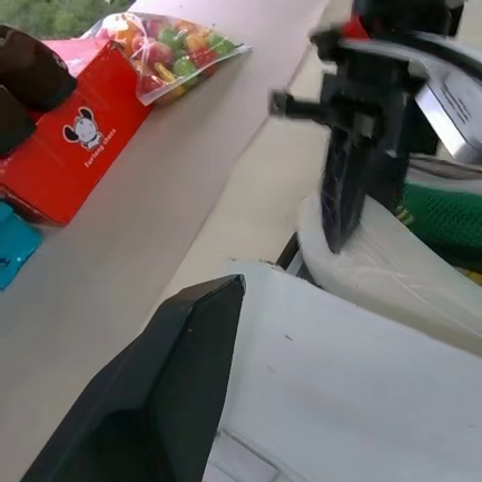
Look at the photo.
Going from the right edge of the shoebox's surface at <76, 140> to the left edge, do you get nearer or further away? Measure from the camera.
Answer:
Nearer.
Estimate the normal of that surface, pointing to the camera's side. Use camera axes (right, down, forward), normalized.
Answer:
(0.80, 0.16, -0.57)
